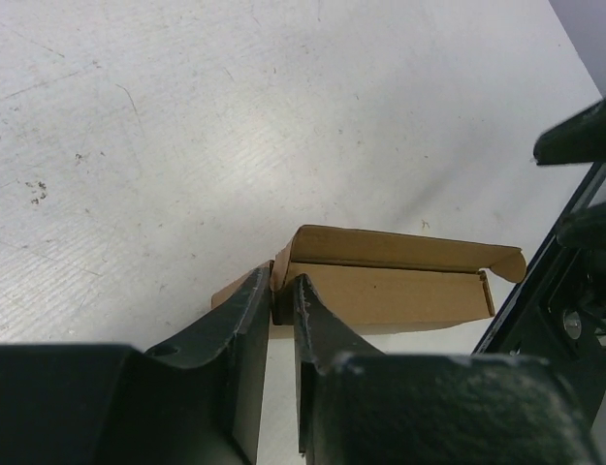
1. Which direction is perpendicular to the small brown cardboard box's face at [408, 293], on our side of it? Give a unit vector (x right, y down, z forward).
x=0.46, y=-0.17, z=-0.87
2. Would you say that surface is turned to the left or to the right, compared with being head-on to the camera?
To the right
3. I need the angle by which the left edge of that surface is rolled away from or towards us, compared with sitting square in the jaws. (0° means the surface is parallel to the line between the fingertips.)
Towards us by 26 degrees
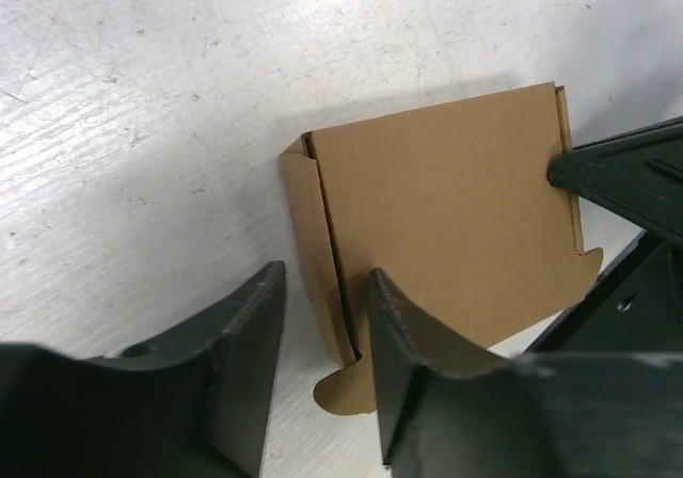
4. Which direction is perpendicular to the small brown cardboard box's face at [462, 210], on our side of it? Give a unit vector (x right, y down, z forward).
x=0.43, y=0.12, z=-0.89
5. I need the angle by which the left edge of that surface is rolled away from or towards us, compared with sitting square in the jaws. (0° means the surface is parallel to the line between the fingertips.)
Towards us by 26 degrees
